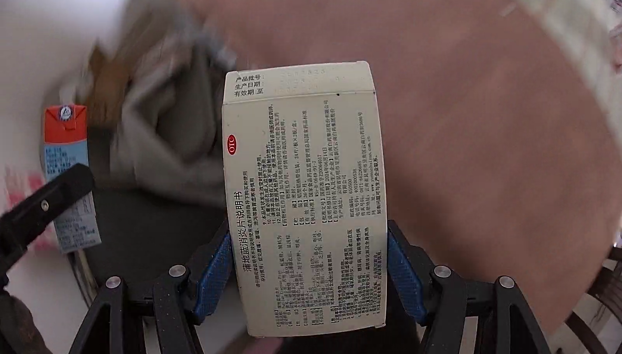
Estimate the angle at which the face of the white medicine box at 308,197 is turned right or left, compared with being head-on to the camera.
0°
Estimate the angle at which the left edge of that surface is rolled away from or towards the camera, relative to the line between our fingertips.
0°
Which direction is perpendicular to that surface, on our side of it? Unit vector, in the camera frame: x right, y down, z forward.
[0.01, -0.01, -1.00]
